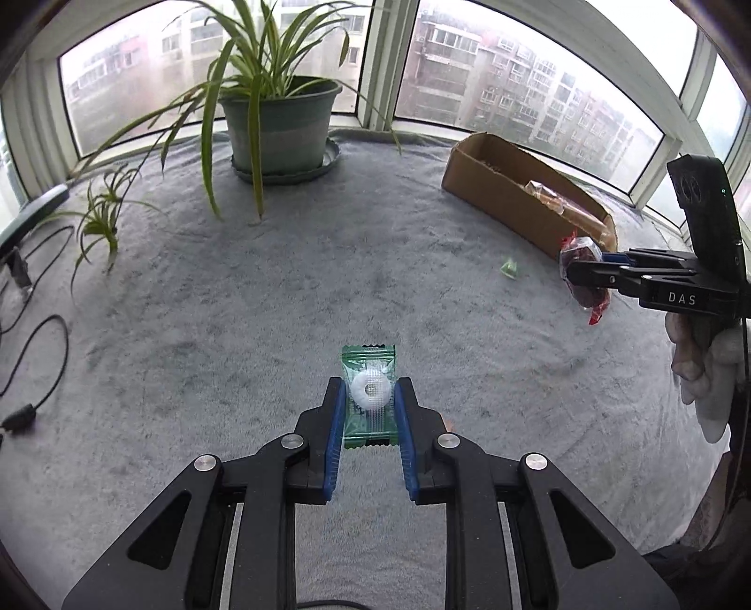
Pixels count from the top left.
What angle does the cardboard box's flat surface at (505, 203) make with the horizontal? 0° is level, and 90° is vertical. 84 degrees
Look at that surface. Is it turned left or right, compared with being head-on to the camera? left
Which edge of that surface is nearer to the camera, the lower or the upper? the upper edge
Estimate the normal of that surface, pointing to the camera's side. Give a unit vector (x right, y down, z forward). [-0.60, 0.66, -0.45]
